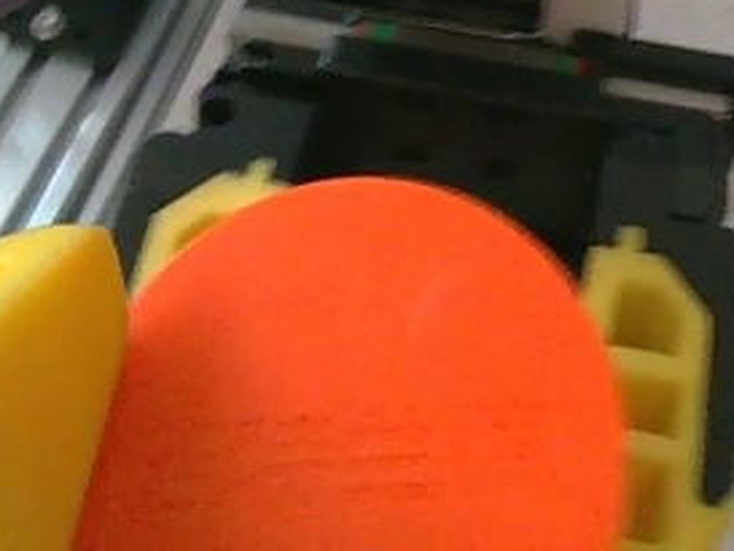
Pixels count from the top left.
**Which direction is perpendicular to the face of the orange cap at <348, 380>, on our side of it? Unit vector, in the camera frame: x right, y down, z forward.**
[-0.05, -0.25, -0.97]

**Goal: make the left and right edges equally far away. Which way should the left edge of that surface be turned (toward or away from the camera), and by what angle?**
turn it 4° toward the camera

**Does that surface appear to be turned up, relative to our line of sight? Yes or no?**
yes

